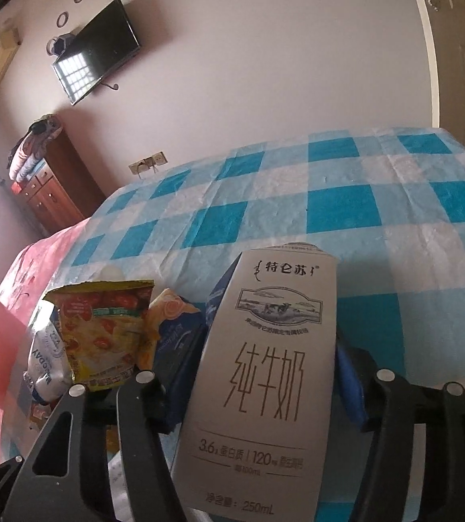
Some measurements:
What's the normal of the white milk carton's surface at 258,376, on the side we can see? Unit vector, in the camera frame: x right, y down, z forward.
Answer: x=-0.08, y=-0.71, z=-0.70
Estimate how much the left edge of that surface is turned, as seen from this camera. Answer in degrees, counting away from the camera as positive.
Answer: 1
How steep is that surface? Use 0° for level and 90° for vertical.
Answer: 18 deg.
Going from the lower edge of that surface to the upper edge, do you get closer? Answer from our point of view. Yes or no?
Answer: No.
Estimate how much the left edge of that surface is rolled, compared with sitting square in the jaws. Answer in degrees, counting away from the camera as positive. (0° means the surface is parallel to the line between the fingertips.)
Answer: -1
